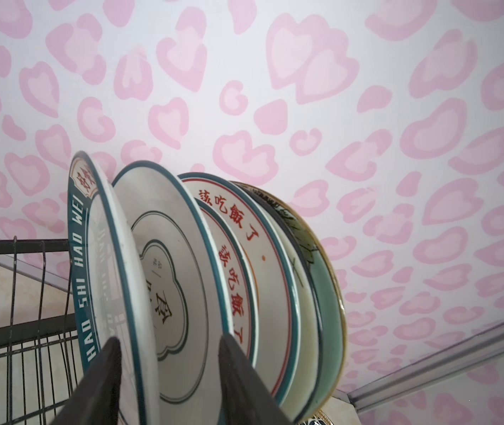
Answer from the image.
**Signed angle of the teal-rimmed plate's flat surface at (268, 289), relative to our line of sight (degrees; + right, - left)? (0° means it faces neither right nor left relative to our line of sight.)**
-29

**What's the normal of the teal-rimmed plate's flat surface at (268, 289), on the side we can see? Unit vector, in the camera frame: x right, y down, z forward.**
x=-0.52, y=-0.08, z=-0.85

